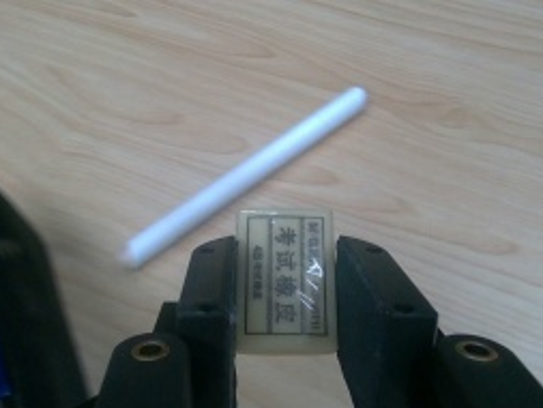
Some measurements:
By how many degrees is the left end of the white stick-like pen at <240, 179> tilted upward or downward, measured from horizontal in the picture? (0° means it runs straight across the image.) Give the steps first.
Ends: left <123, 261>; right <365, 92>
Result: down by 35 deg
